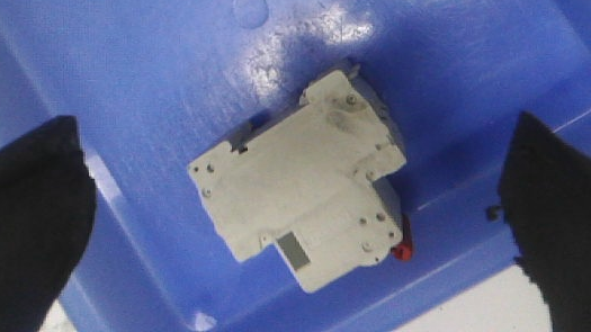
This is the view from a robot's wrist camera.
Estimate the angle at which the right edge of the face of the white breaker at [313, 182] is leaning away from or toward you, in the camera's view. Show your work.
Normal (right, down, forward): (-0.15, 0.29, -0.94)
Result: Toward by 7 degrees.
